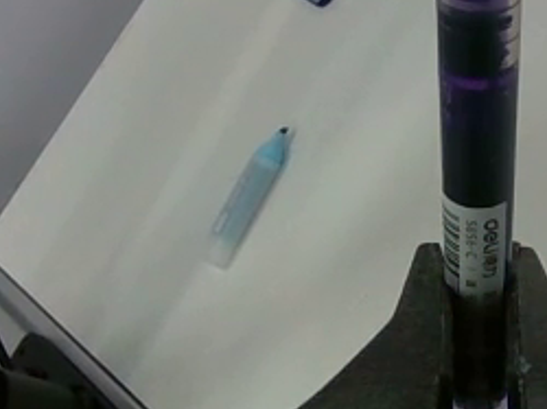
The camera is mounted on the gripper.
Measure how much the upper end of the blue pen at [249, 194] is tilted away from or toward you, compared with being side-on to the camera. away by 1°
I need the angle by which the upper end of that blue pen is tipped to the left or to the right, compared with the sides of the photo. right by 29°
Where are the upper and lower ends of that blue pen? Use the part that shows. [286, 127] and [211, 263]
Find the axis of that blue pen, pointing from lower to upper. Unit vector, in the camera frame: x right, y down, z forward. x=0.47, y=-0.88, z=0.03
